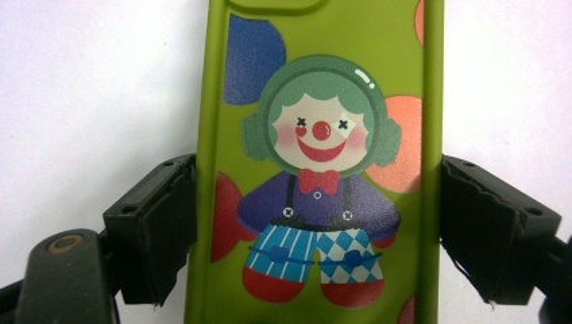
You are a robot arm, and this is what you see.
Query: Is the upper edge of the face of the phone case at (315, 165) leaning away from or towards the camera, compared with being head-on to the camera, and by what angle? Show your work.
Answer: Normal (right, down, forward): (-0.02, -0.07, -1.00)
Result: 3 degrees away
